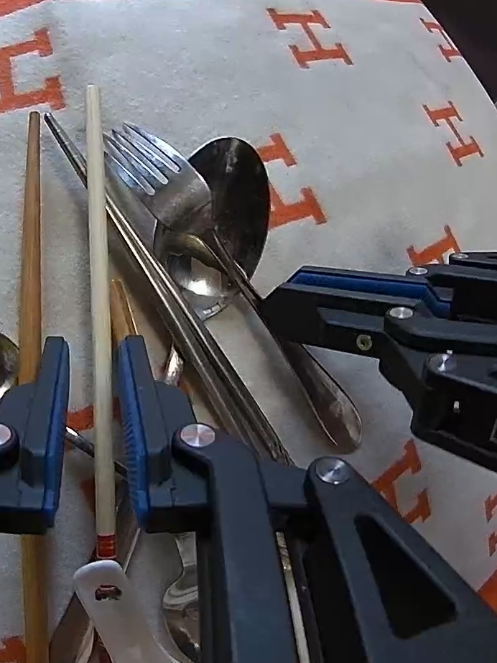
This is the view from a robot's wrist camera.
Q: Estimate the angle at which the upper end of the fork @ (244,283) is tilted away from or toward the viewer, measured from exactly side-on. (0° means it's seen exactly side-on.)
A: 15° toward
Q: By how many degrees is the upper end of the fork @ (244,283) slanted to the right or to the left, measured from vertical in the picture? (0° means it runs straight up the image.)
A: 37° left
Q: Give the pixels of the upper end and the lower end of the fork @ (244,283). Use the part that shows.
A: (115,126) and (358,446)
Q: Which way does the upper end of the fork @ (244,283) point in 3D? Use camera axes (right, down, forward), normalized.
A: x=-0.59, y=-0.76, z=-0.29
